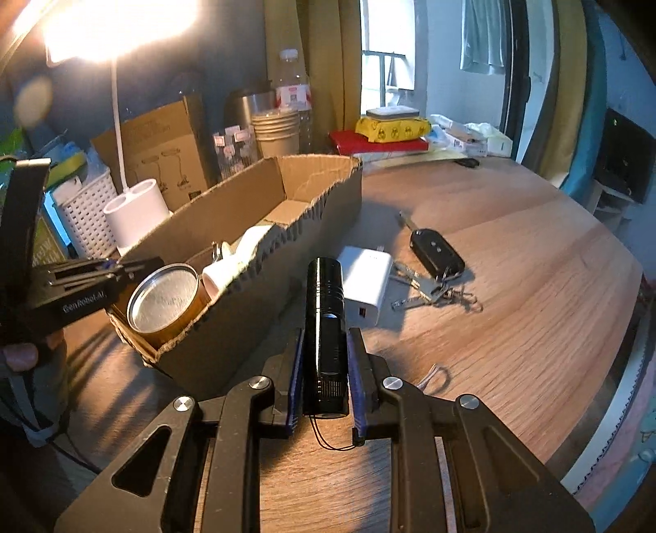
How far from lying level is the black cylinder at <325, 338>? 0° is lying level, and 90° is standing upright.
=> 7 deg
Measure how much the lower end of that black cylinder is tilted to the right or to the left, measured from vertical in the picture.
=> 0 deg
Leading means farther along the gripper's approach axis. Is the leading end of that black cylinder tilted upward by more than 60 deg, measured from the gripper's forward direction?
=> no
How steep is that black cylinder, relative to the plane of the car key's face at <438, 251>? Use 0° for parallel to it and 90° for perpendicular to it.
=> 8 deg
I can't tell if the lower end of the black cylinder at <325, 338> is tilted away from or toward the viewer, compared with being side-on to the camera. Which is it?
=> toward the viewer
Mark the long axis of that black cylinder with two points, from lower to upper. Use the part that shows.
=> <325, 417> and <324, 257>
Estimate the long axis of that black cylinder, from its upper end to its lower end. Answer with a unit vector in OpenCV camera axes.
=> x=0.01, y=0.78, z=-0.62
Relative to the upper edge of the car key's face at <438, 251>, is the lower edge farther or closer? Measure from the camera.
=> closer
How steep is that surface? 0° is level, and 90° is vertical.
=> 2 deg
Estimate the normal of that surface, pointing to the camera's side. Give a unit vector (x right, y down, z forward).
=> x=-0.10, y=-0.73, z=-0.68
